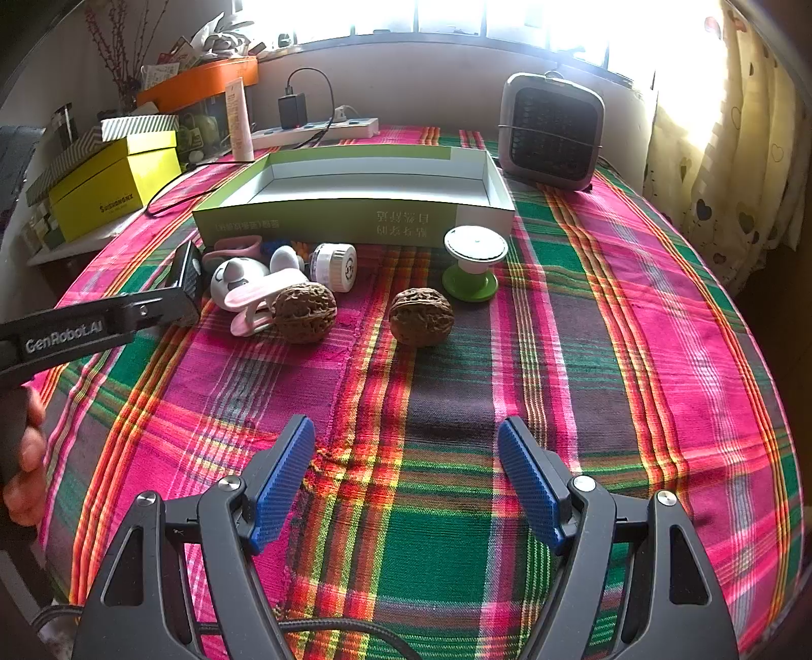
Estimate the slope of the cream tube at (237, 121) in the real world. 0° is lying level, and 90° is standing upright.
84 degrees

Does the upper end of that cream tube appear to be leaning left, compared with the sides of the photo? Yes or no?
yes

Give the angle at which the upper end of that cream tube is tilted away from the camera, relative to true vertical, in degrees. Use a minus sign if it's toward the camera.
6

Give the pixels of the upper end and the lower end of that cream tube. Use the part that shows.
(231, 80) and (245, 163)

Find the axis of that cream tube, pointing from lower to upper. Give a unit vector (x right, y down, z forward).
[-0.03, -0.74, -0.67]

